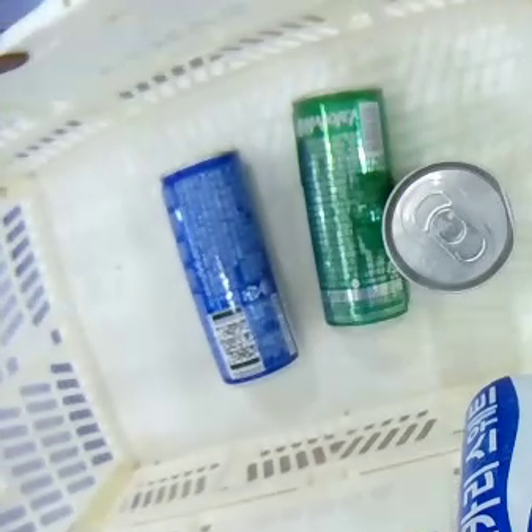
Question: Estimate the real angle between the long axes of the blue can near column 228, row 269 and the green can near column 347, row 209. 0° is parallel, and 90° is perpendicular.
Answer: 5°

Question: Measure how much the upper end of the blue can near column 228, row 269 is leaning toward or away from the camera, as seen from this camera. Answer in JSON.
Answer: {"direction": "toward", "degrees": 3}

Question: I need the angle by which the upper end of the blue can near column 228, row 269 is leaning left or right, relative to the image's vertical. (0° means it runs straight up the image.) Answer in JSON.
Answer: {"direction": "left", "degrees": 14}

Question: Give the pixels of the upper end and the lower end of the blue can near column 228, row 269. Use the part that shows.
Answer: column 203, row 159 and column 259, row 378

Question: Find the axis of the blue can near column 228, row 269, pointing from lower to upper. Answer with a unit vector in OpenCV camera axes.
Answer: [-0.26, -0.96, -0.07]

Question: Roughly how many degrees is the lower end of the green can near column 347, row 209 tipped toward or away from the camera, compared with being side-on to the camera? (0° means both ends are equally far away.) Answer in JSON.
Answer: {"direction": "away", "degrees": 2}

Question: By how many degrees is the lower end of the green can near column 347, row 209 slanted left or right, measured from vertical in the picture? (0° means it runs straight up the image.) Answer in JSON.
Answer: {"direction": "right", "degrees": 7}

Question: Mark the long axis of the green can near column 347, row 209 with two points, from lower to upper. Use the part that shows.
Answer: column 364, row 324 and column 335, row 92

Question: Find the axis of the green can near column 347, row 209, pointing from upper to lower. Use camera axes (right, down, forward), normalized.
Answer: [0.19, 0.98, 0.11]

